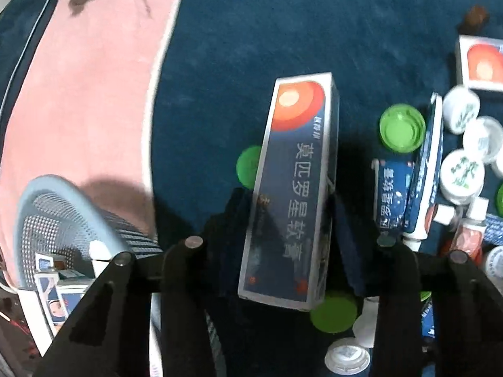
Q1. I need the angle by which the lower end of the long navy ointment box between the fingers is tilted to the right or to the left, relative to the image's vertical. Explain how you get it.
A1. Ends: lower x=275, y=308; upper x=306, y=69
Result: to the left by 7 degrees

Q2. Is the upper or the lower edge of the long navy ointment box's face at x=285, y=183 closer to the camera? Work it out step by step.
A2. Normal (right, down, forward): (-0.50, -0.25, -0.83)
Result: the lower edge

